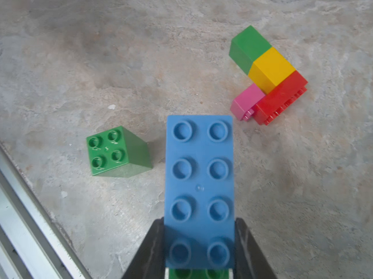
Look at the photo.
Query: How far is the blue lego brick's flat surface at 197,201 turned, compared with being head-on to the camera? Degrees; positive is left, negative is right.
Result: 2
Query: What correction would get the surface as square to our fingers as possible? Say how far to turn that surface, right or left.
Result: Turn it right by 2 degrees
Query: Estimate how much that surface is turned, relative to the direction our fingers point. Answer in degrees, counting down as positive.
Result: -37
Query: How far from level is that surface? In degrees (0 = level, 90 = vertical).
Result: 7 degrees
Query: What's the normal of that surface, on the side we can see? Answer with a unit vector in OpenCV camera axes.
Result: [-0.09, -0.07, -0.99]
